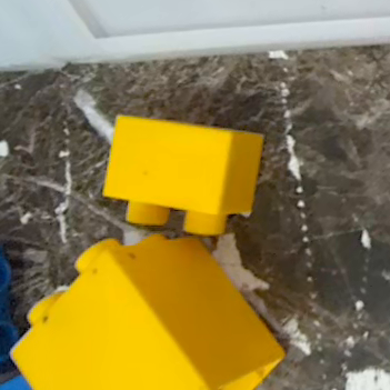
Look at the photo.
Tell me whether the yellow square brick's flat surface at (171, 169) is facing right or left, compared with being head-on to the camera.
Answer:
left
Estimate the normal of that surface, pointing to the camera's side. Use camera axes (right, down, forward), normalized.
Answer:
[-0.57, 0.03, -0.82]
